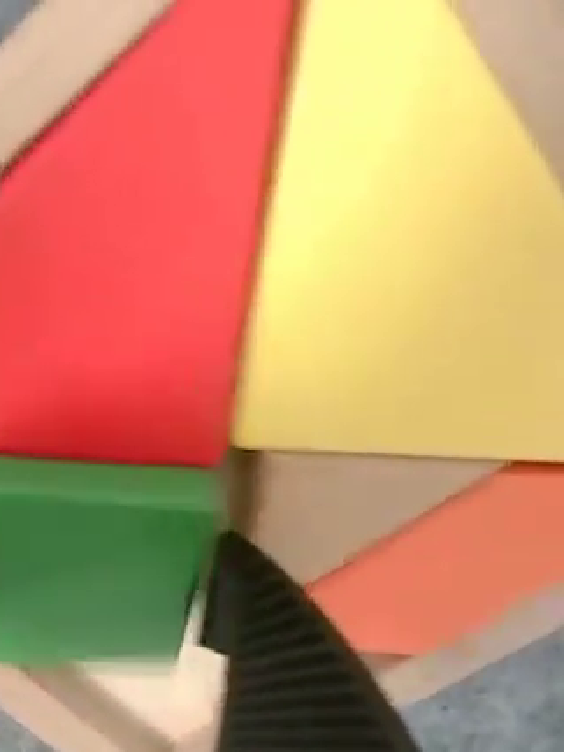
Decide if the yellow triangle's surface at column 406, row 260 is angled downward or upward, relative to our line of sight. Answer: down
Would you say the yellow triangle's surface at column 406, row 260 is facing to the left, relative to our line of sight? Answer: no
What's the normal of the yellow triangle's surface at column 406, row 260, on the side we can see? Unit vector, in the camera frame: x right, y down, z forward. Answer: x=0.25, y=0.41, z=-0.87
